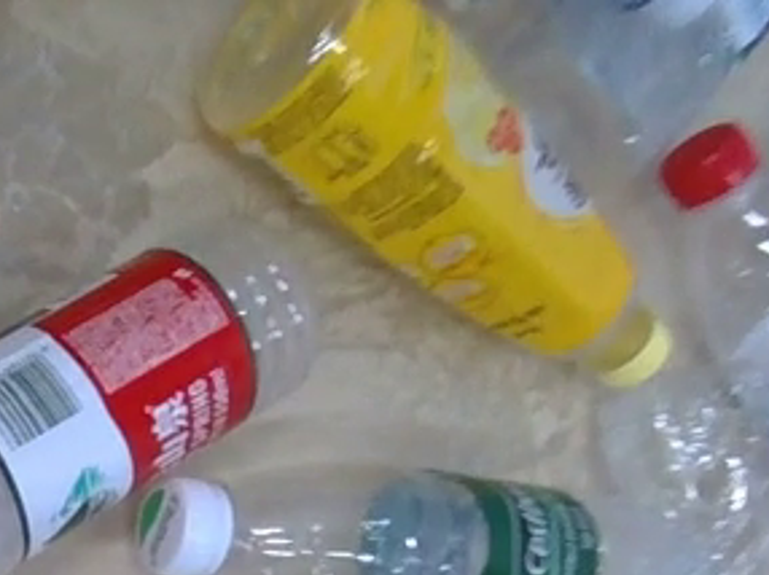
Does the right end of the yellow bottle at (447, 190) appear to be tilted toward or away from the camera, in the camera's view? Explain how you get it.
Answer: Ends: right (662, 364); left (235, 20)
Axis, left to right (right, down, forward): x=0.64, y=0.47, z=0.60
Result: Away from the camera
